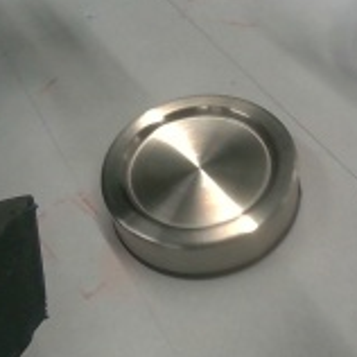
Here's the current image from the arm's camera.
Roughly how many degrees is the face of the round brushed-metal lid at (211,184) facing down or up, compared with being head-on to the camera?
36 degrees up
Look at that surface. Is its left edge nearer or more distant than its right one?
More distant
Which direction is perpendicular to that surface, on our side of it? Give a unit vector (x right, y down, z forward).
[-0.19, -0.59, -0.78]
